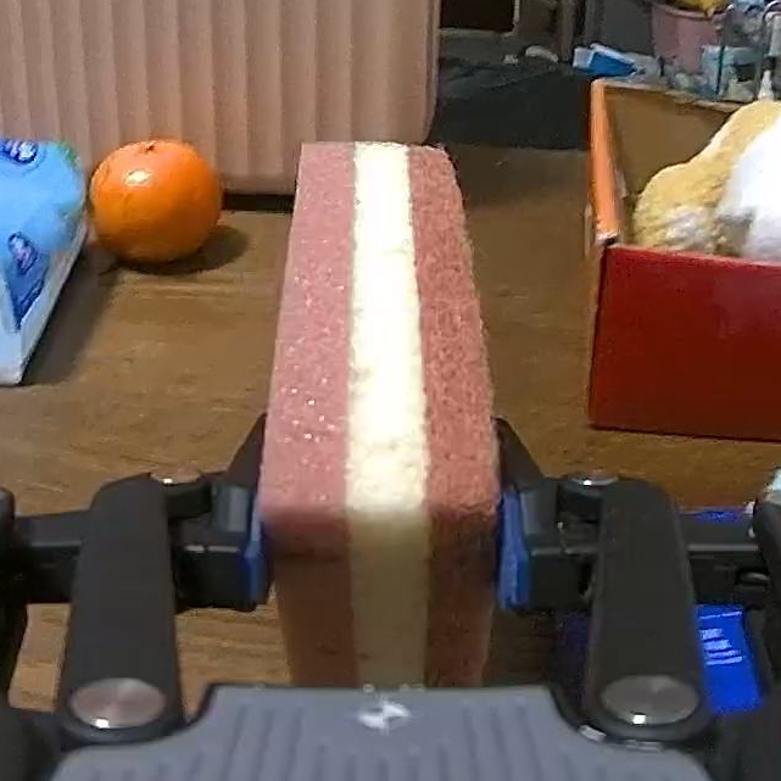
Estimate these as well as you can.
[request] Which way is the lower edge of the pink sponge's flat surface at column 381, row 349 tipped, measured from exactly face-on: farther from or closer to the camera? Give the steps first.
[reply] Normal (right, down, forward): x=0.01, y=-0.72, z=-0.70
Result: closer
